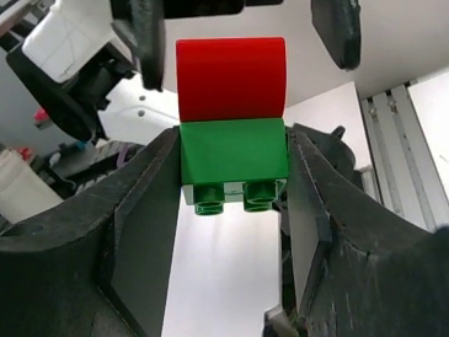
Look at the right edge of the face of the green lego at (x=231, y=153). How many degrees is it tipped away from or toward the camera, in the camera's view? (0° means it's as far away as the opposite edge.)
1 degree away from the camera
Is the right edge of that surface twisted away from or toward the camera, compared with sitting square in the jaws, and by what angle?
4 degrees away from the camera
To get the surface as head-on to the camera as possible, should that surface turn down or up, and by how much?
Turn it 18 degrees down
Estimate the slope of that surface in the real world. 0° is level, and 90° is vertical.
45 degrees
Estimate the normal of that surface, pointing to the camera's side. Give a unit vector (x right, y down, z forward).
[0.01, -0.29, -0.96]
